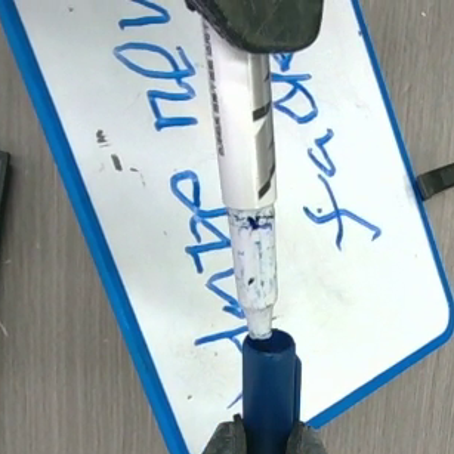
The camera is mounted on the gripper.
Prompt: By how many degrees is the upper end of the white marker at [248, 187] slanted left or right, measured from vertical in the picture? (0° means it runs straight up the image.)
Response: left by 5°

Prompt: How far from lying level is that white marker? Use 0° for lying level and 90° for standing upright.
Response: 27°

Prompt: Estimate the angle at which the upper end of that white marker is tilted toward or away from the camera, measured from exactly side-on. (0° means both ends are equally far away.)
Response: toward the camera by 23°

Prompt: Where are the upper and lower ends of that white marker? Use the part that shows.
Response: [233, 18] and [262, 338]

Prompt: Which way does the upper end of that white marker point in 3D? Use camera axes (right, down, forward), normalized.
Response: [-0.10, -0.90, -0.42]

